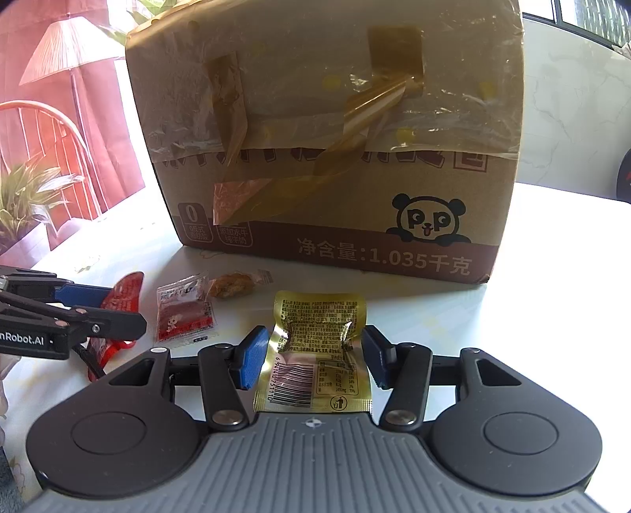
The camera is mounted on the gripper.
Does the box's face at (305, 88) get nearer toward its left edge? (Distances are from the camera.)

Nope.

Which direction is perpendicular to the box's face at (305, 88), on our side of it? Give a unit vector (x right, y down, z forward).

(-0.35, 0.59, -0.73)

